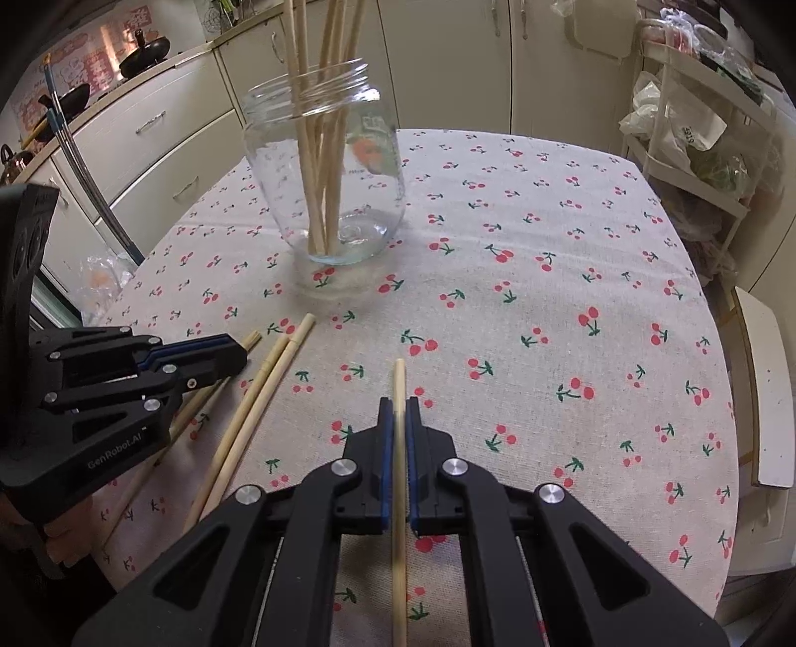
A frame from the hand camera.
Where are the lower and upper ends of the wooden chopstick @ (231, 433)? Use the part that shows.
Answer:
(186, 535) and (286, 334)
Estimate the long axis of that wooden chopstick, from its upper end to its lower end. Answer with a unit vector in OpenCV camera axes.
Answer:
x=-0.36, y=0.78, z=-0.51
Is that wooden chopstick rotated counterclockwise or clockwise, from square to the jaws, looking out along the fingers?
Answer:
clockwise
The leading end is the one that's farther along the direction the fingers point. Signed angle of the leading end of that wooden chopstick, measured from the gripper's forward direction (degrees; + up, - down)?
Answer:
44
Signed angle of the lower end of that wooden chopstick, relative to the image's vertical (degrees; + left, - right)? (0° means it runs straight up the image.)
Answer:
27
